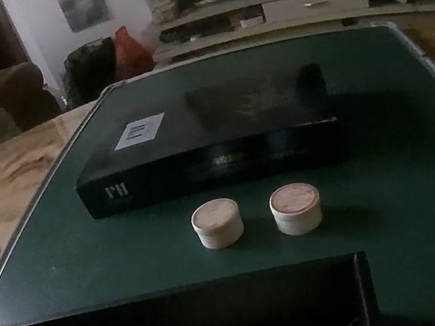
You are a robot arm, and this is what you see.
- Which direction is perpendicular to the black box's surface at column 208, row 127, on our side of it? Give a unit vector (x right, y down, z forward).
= [-0.31, -0.81, -0.50]
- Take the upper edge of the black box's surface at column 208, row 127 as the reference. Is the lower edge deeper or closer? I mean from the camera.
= closer
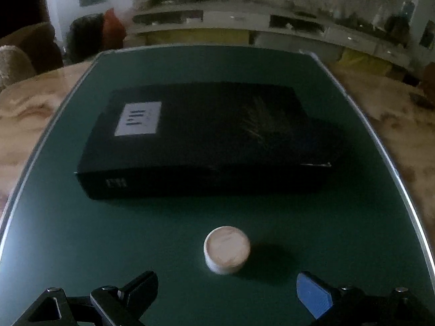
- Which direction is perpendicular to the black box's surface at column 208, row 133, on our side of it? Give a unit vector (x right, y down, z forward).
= [0.04, -0.68, -0.74]
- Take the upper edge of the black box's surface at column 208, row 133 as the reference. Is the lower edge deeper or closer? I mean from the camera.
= closer
